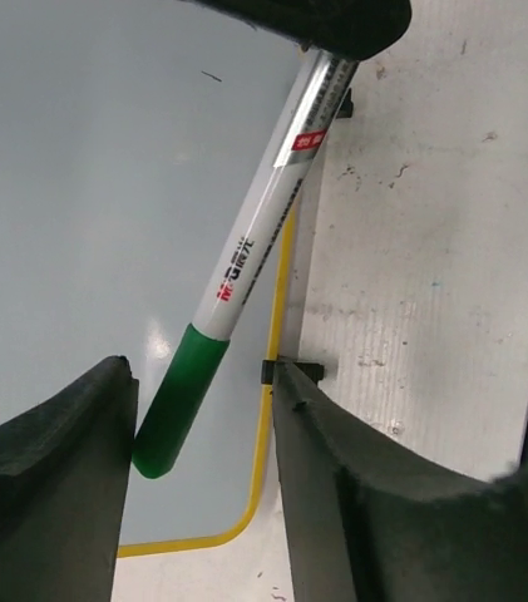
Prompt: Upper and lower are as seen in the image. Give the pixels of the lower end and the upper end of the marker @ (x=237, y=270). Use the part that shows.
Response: (x=146, y=476) and (x=334, y=52)

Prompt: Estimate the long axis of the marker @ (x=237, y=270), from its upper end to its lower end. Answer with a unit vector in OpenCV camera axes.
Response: x=-0.41, y=0.87, z=0.29

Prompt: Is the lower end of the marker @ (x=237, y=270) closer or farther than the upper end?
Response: farther

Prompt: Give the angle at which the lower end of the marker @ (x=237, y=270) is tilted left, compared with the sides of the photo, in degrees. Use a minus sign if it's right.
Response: 24

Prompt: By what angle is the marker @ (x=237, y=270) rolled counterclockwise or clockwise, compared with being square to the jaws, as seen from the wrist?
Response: 25° clockwise

